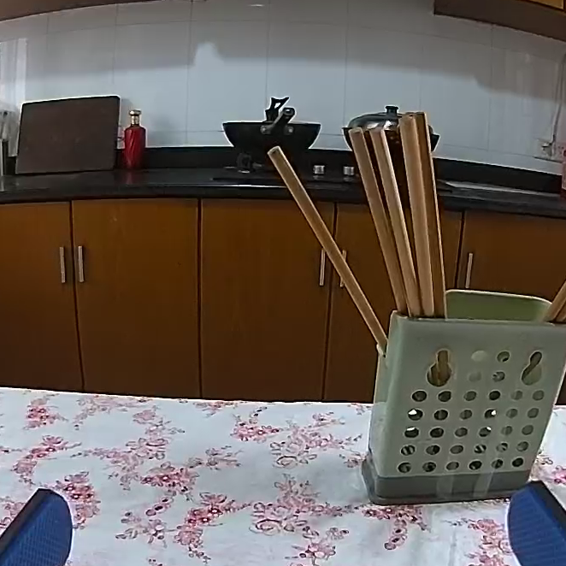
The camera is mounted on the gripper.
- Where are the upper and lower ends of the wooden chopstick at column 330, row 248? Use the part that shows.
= column 272, row 148 and column 386, row 349
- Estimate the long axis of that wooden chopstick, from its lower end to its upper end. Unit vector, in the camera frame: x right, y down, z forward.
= [-0.47, -0.71, -0.52]
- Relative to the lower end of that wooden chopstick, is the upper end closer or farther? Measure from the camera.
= closer
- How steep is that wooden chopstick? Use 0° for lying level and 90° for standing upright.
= 52 degrees
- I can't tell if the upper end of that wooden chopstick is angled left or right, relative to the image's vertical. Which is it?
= left
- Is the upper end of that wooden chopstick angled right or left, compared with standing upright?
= left
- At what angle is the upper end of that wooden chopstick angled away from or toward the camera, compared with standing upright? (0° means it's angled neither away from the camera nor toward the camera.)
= 26 degrees toward
